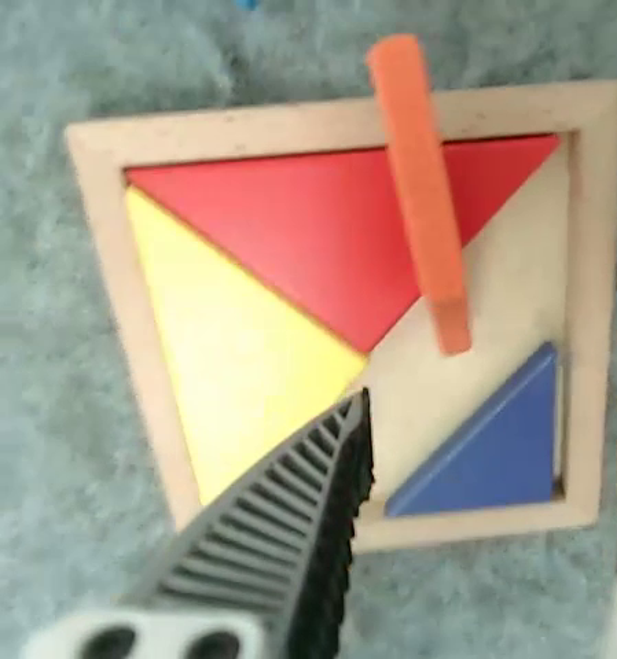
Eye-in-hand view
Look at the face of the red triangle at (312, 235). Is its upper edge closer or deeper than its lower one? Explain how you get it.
Normal (right, down, forward): x=-0.08, y=0.35, z=-0.93
Result: closer

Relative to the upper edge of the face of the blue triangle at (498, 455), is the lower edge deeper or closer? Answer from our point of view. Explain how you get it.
Normal (right, down, forward): x=-0.07, y=0.42, z=-0.90
Result: deeper

